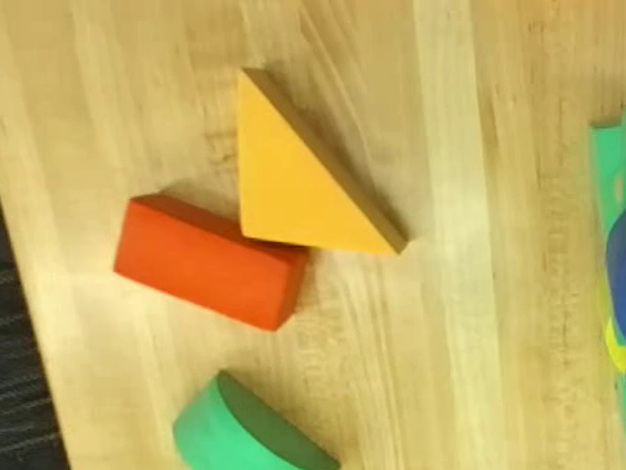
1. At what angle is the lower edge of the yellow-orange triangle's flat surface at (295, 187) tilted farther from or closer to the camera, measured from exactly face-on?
Farther by 1 deg.
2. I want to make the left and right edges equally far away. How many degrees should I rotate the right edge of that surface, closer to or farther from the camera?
Turn it farther from the camera by 10 deg.
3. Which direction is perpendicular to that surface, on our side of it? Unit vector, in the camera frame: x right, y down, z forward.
x=-0.16, y=0.06, z=-0.99
